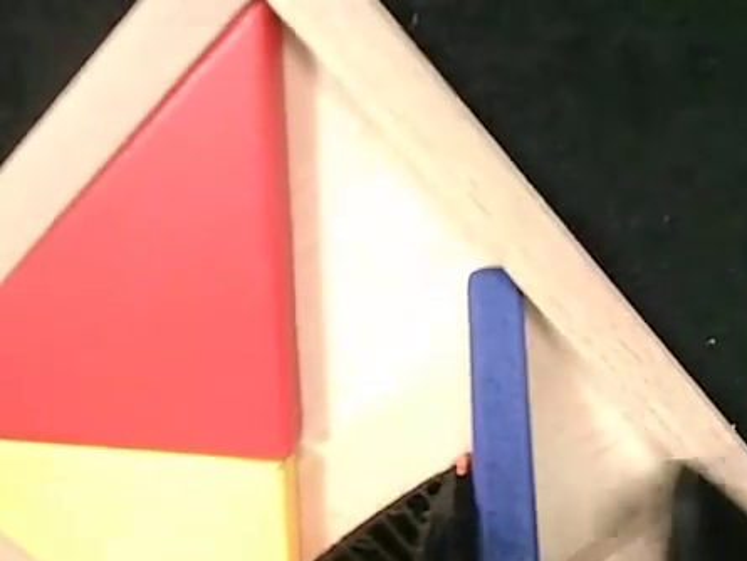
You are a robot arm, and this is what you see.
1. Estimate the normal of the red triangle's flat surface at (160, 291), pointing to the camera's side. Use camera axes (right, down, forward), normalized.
[-0.21, 0.26, -0.94]
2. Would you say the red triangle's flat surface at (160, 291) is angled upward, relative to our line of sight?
No.
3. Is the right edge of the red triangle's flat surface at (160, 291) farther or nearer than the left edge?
Nearer.
